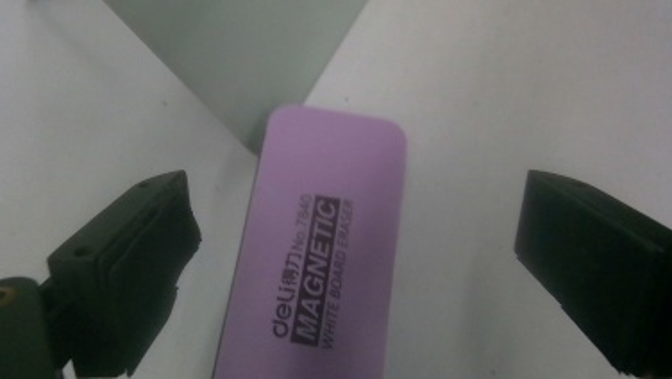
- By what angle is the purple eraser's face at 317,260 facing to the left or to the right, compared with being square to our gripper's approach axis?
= 5° to the right.
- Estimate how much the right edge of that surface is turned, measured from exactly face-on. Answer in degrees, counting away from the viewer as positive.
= 4
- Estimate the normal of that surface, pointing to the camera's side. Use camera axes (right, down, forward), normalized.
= (0.12, -0.23, -0.96)
